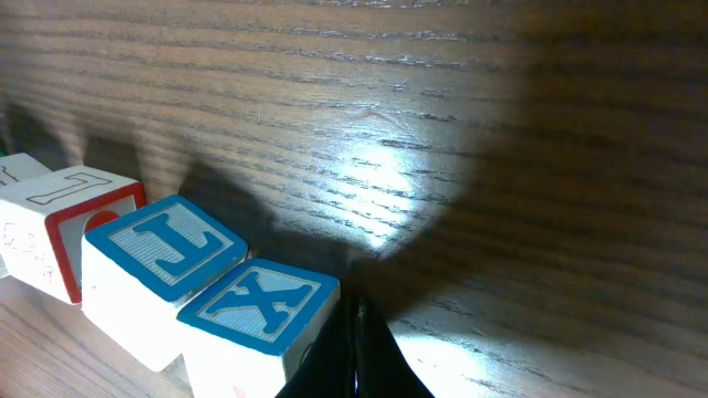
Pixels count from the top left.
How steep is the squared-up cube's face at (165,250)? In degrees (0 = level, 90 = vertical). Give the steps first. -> Normal (right, down, forward): [0.33, -0.77, -0.55]
Up: [-0.40, 0.36, -0.84]
Result: 87 degrees
